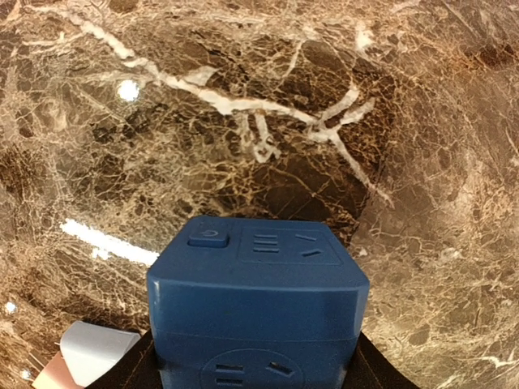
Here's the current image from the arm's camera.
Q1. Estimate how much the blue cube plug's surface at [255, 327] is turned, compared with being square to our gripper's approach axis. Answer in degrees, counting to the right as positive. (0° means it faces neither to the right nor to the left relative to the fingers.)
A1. -1

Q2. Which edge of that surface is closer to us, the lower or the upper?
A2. the upper edge

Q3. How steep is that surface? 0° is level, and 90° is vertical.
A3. 1 degree

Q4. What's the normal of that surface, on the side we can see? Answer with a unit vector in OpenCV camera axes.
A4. [0.00, 0.17, -0.99]

